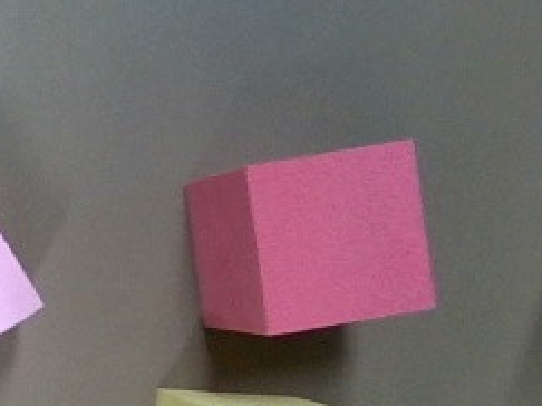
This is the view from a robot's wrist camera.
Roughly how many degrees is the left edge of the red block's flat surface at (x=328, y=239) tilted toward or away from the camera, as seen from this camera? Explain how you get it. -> Normal (right, down, forward): (0.41, -0.08, -0.91)
Result: Toward the camera by 27 degrees.
